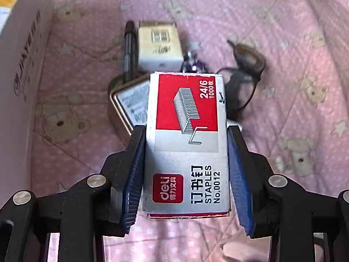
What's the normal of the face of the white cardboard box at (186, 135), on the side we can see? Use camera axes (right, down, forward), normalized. x=0.03, y=-0.32, z=-0.95
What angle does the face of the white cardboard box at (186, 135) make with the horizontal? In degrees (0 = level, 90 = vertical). 14 degrees.
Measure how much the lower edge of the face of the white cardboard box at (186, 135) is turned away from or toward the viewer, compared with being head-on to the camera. Toward by 18 degrees.
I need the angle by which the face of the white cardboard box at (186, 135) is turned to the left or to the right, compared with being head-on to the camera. Right by 4 degrees.
